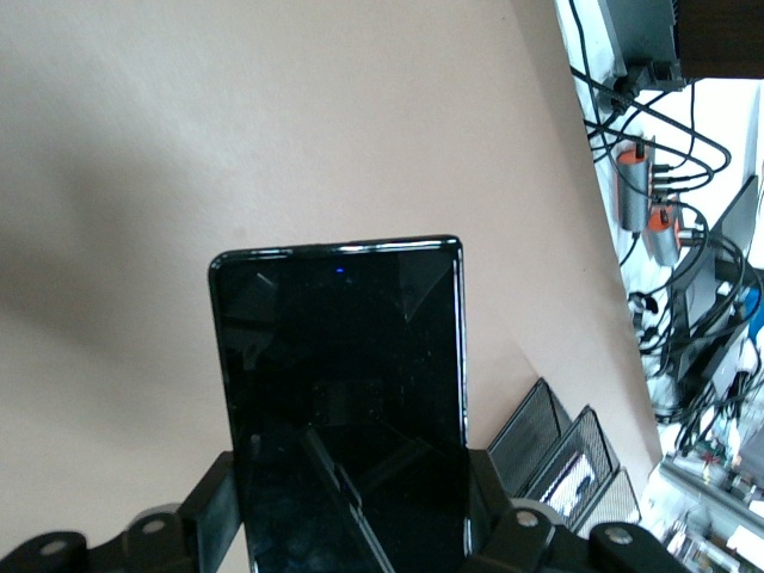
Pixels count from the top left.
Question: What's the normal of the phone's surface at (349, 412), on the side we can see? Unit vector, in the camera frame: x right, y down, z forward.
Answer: (0.07, 0.16, -0.98)

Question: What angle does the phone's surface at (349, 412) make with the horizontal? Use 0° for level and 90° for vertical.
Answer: 35 deg

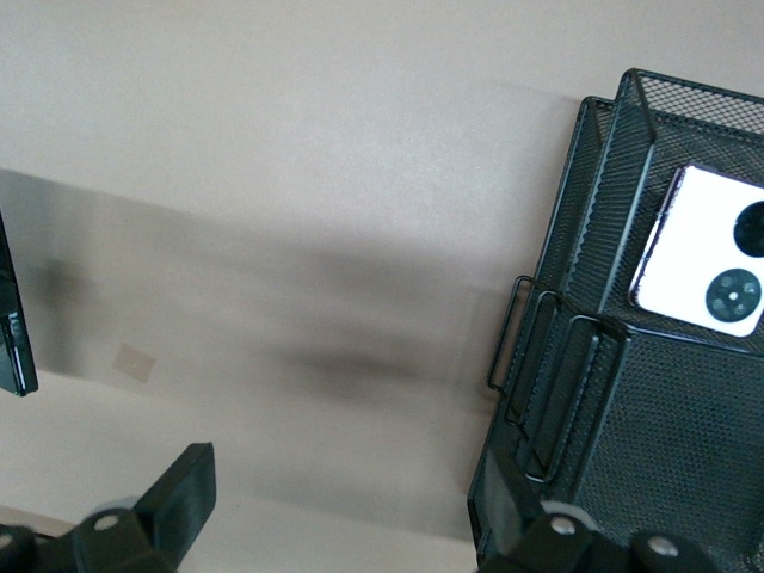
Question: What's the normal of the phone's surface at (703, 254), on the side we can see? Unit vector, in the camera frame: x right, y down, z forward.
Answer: (-0.05, 0.16, -0.99)

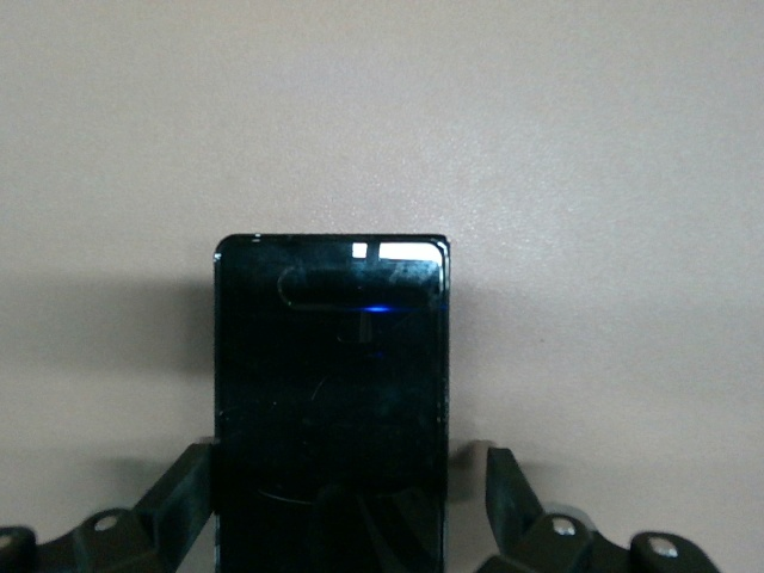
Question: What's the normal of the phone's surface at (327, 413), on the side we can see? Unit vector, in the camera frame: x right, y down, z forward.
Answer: (-0.02, 0.03, -1.00)

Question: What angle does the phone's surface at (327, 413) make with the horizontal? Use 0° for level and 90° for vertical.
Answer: 1 deg

